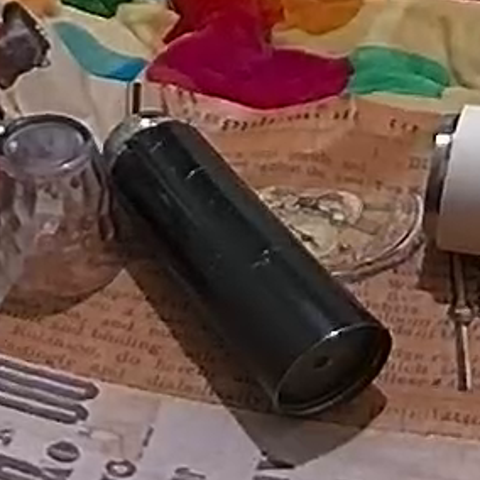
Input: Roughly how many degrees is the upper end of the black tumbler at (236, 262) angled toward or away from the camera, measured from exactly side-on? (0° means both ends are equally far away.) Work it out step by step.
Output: Ends: upper (121, 126); lower (356, 392)
Axis, lower to upper (right, down, forward): x=-0.50, y=-0.59, z=0.63
Result: 40° away
